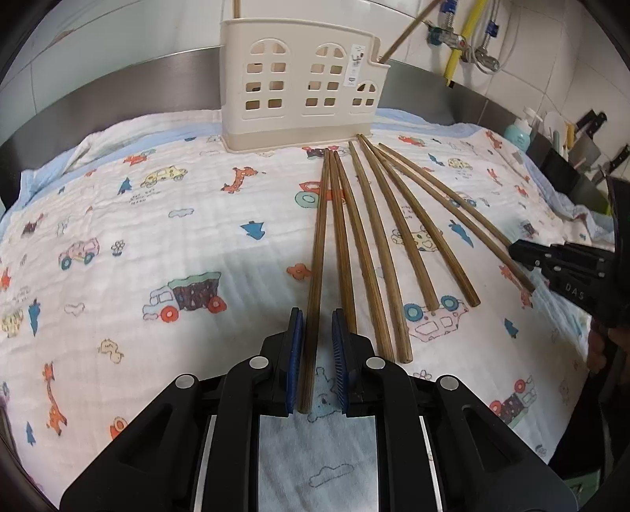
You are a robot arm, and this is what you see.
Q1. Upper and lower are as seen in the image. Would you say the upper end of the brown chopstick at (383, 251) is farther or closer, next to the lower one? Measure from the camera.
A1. farther

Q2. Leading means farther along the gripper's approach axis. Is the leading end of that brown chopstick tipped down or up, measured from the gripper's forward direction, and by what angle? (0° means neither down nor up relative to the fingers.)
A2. up by 37 deg

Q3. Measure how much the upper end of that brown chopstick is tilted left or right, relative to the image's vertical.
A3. left by 14 deg

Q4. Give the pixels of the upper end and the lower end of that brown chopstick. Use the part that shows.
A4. (350, 141) and (407, 362)

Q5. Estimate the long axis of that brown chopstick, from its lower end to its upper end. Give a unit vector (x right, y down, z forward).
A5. (-0.03, -0.79, 0.61)

